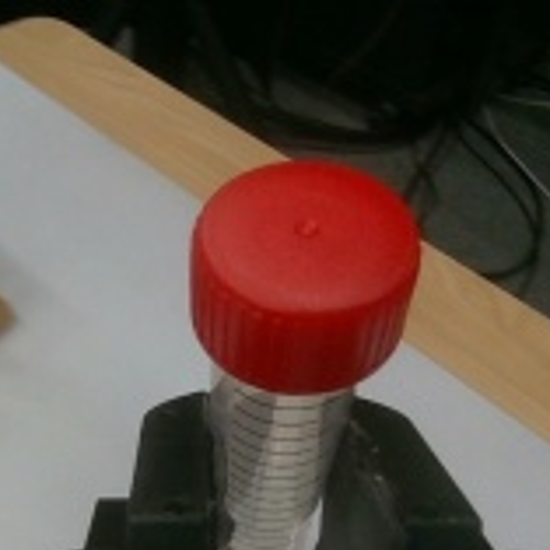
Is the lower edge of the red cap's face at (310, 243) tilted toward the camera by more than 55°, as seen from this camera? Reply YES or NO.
NO
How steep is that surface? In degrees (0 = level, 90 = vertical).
13°
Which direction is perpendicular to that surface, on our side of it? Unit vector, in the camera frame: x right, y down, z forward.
(-0.01, -0.64, -0.77)
